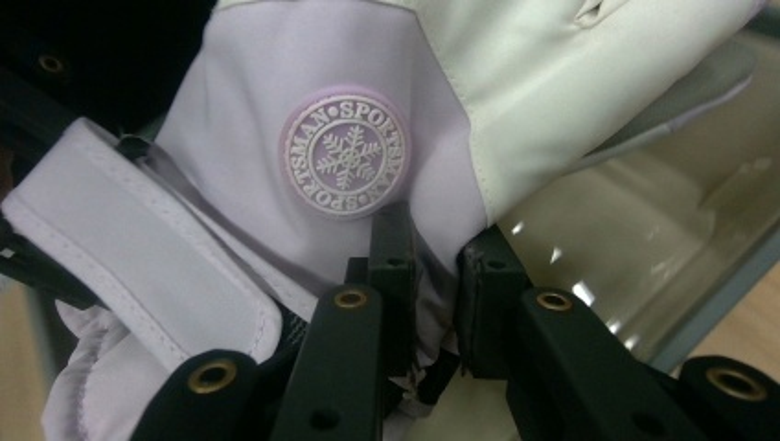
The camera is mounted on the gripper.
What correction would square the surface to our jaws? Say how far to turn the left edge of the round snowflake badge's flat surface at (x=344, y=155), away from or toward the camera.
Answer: turn it away from the camera by 5 deg
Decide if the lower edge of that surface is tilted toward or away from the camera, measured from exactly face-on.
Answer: away
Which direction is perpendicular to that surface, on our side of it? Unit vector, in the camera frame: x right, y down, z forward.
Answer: (0.09, 0.30, -0.95)
